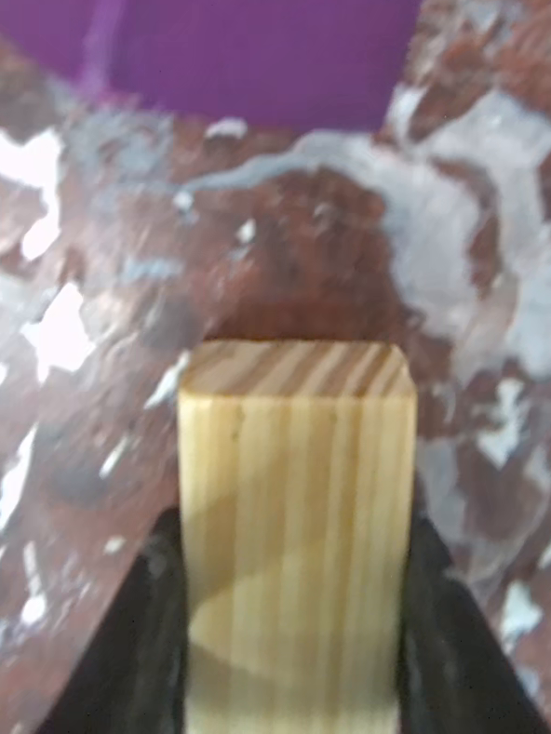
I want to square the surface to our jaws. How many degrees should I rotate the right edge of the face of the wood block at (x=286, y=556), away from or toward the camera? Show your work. Normal (right, down, forward): x=-0.02, y=0.43, z=-0.91
Line between the fingertips: x=1.00, y=0.00, z=0.00
Result: turn it 1° away from the camera
